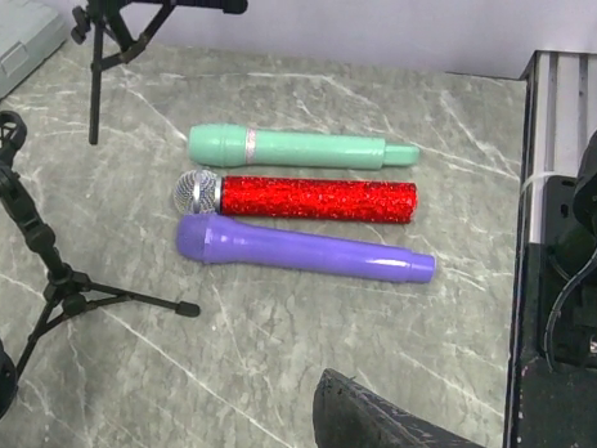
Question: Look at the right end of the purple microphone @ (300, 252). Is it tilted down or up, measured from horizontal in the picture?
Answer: Down.

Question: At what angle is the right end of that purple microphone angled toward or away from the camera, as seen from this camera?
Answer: 3 degrees away.

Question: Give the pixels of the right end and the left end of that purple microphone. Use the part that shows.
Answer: (434, 272) and (177, 234)

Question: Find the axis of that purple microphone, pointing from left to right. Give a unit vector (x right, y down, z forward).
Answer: [0.99, 0.16, 0.04]

